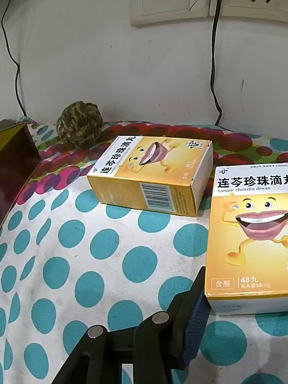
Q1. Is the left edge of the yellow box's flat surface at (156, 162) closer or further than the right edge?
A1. Further

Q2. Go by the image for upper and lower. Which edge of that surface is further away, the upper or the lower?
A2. The upper edge

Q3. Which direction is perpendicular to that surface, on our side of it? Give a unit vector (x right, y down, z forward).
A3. x=-0.27, y=-0.68, z=-0.68

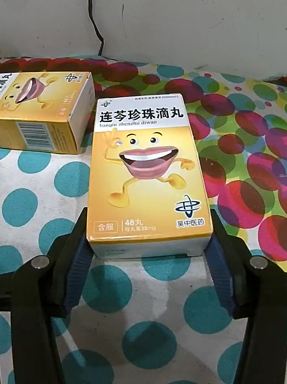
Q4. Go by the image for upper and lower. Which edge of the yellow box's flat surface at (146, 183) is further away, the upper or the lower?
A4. The upper edge

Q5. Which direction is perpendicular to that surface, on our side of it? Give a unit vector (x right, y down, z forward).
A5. x=-0.01, y=-0.47, z=-0.88

